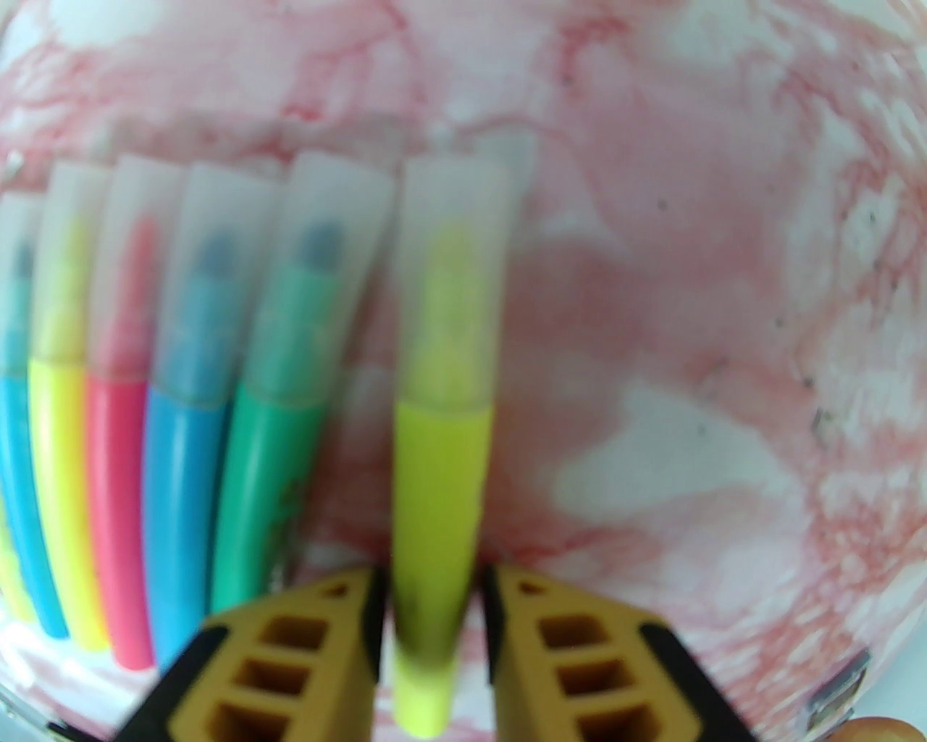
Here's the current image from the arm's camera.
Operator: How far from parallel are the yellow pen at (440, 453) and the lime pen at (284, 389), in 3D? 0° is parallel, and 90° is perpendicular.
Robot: 14 deg
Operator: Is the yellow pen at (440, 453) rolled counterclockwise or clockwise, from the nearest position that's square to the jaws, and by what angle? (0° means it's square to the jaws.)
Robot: CW by 5 deg
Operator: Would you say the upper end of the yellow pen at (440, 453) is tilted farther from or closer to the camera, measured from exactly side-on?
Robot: Closer
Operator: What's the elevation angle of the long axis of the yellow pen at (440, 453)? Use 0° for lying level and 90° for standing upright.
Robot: 7 deg
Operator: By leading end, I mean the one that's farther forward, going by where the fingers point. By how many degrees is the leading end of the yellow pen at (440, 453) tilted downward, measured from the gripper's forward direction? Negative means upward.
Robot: -72
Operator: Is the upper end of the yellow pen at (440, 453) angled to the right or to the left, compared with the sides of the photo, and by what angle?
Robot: Right by 5 deg
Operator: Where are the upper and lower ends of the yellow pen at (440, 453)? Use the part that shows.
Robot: (462, 155) and (415, 737)
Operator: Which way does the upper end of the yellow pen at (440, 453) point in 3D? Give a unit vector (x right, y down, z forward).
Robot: (0.08, -0.98, -0.19)
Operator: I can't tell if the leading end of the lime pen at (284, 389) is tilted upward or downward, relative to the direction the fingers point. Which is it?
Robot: Up
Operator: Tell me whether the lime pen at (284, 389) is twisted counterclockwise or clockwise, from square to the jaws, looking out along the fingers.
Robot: CW
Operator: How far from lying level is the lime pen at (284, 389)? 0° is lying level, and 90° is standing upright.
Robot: 10 deg
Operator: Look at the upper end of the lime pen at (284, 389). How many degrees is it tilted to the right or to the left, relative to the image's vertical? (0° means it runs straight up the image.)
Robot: Right by 14 deg
